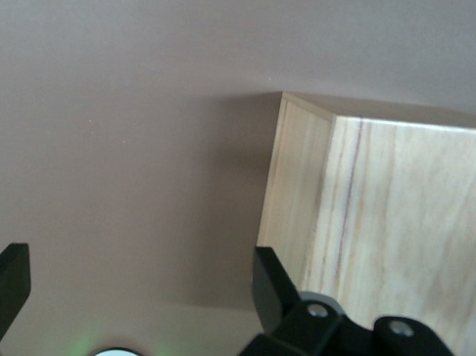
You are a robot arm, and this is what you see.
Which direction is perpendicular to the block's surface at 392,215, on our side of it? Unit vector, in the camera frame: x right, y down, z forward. [0.16, 0.34, -0.93]
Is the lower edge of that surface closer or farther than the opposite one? Farther.
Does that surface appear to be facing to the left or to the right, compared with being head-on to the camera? To the right.
